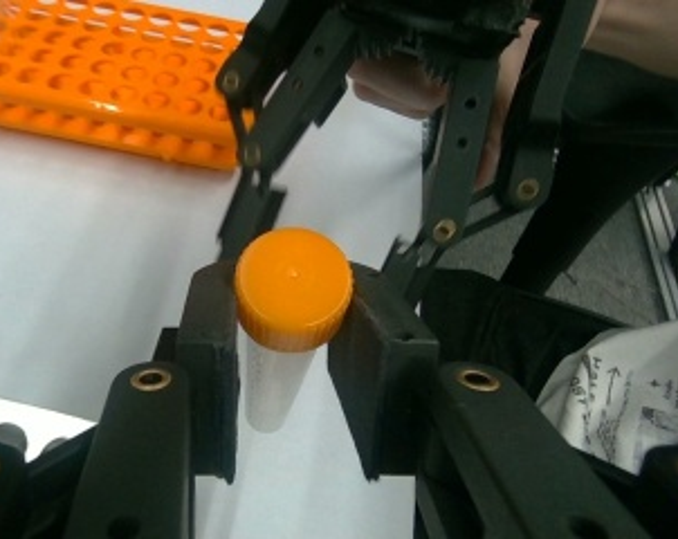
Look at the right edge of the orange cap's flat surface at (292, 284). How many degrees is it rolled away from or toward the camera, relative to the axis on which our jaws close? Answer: Away by 2 degrees
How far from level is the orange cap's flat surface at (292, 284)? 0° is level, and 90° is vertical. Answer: 5 degrees
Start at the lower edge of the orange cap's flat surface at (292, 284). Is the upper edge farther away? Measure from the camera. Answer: Yep
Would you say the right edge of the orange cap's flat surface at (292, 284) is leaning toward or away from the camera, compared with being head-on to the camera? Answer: Away
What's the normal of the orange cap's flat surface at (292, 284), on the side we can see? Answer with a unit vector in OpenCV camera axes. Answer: [0.19, -0.57, -0.80]
